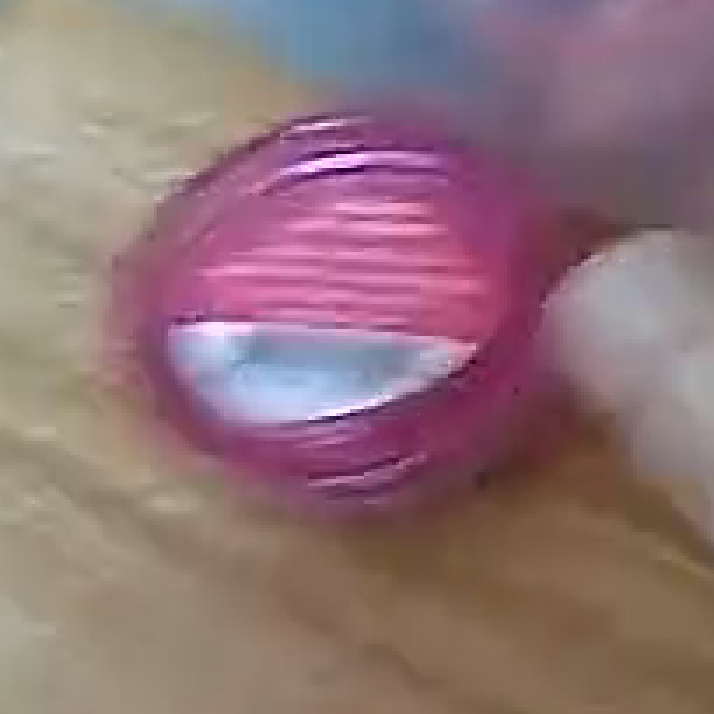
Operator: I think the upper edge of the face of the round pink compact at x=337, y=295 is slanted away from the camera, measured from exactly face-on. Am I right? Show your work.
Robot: Normal (right, down, forward): (-0.31, -0.57, -0.76)
Result: Yes.
